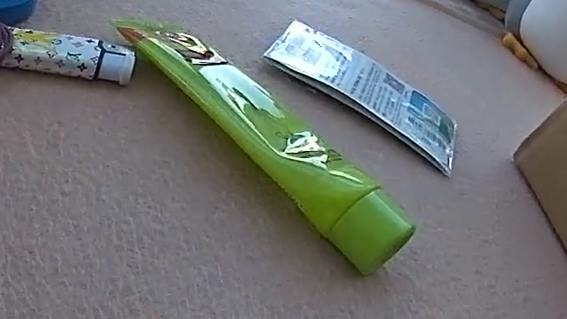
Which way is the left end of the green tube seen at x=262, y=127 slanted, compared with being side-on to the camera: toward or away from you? Away
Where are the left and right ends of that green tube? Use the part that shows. x=122, y=11 and x=395, y=253
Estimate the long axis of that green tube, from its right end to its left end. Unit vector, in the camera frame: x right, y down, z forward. [-0.67, -0.63, 0.39]
